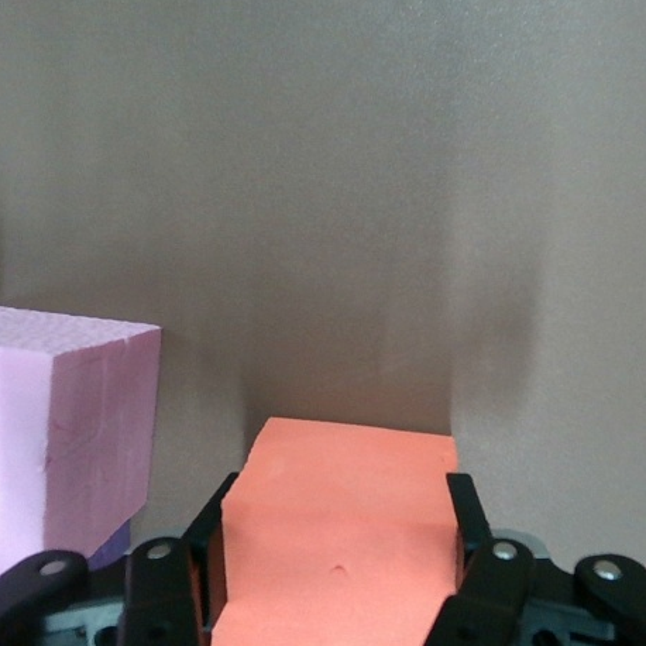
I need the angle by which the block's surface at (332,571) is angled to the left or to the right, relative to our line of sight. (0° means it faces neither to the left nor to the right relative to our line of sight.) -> Left by 4 degrees.
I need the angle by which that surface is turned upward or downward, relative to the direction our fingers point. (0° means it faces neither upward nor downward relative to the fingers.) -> Down by 3 degrees.
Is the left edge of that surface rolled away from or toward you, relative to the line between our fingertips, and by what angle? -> Toward by 1 degree.
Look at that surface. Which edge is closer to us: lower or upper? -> Upper.
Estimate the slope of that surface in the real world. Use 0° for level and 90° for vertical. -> 3 degrees.
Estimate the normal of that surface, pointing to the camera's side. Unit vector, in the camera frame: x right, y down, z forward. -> (-0.09, 0.16, -0.98)
